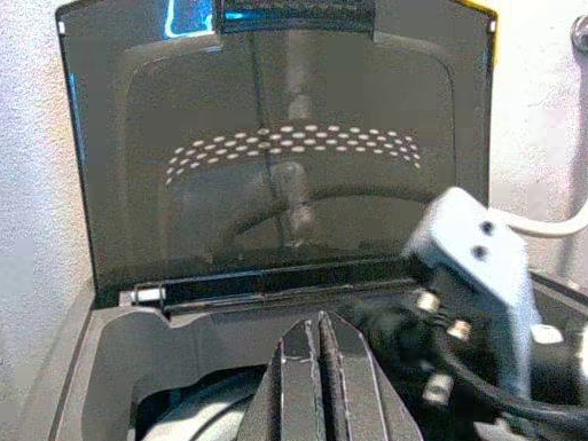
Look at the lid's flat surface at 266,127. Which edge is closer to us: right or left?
left
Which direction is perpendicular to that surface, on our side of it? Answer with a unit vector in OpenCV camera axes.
[0.30, 0.19, -0.93]
